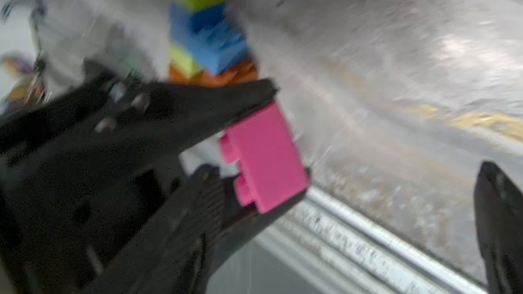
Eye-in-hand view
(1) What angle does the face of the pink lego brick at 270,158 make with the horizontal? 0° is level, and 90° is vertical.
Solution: 56°.
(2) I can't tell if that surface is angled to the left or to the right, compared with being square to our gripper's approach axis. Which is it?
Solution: To the right.
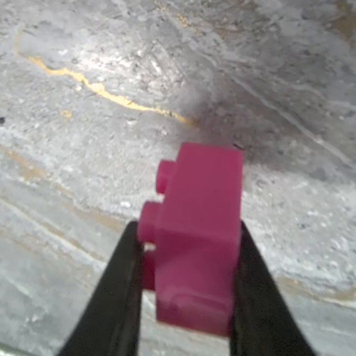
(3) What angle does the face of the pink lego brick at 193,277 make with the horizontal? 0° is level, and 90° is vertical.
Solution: 9°.
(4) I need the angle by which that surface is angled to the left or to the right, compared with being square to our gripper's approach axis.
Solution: 9° to the left.
